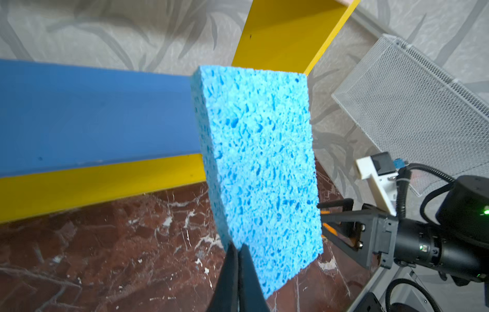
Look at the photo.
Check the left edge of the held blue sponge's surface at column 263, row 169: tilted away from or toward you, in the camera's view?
toward
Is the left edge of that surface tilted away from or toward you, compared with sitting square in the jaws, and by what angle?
30° toward
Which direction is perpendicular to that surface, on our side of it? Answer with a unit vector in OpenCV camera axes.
[0.53, -0.01, -0.85]
